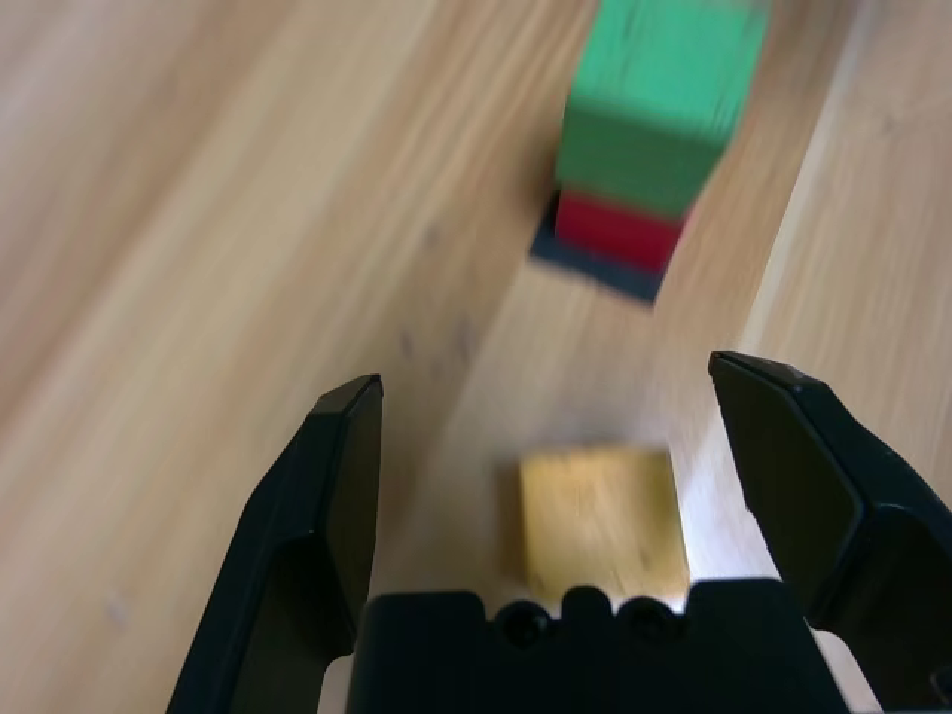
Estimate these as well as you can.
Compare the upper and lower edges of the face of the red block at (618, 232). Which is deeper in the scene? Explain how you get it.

Normal (right, down, forward): [-0.36, 0.90, -0.24]
Result: lower

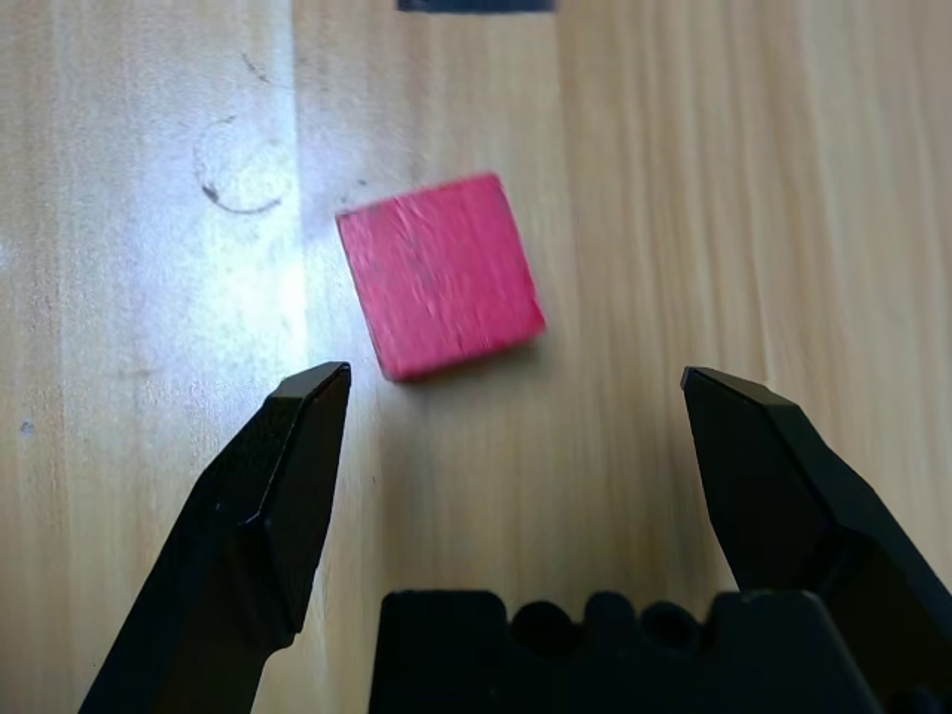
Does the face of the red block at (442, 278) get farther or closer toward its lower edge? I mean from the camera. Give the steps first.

Normal (right, down, forward): [0.08, -0.09, -0.99]
Result: closer

